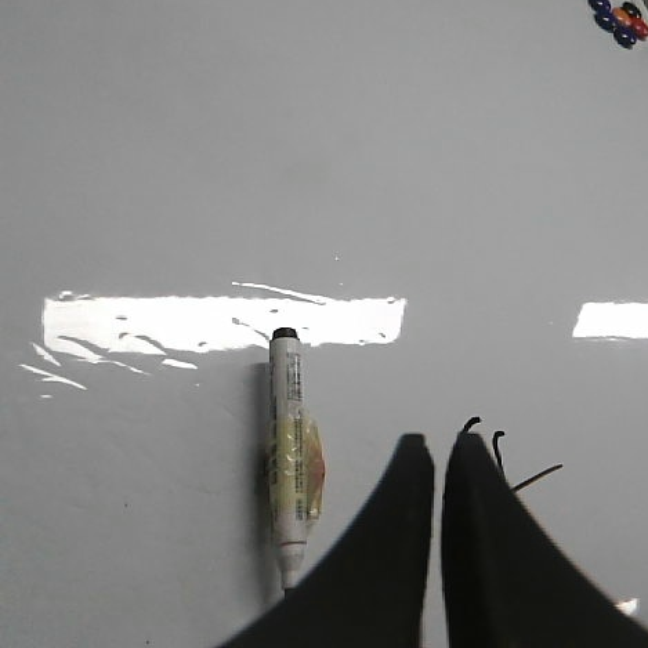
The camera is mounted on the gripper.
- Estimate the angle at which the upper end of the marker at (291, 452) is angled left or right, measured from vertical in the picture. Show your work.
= Ends: upper (284, 327); lower (298, 587)
Result: Left by 3 deg.
